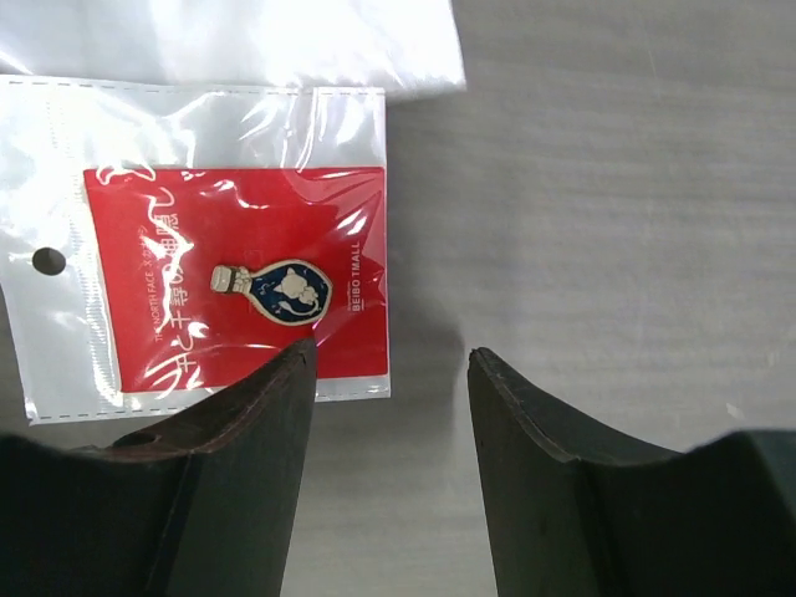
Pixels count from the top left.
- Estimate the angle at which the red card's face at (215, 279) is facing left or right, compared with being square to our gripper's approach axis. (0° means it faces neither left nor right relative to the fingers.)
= 11 deg right
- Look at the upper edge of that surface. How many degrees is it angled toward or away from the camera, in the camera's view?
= 7 deg toward the camera
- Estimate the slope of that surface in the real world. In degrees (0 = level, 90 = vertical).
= 3 deg
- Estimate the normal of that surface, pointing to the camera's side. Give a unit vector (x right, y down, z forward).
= (0.15, 0.16, -0.98)
